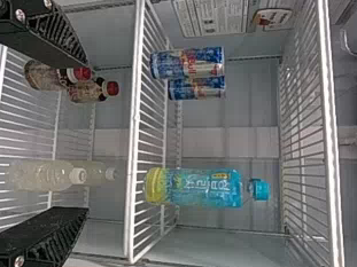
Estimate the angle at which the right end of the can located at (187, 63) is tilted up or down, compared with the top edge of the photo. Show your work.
Ends: right (224, 61); left (150, 66)
Result: 3° up
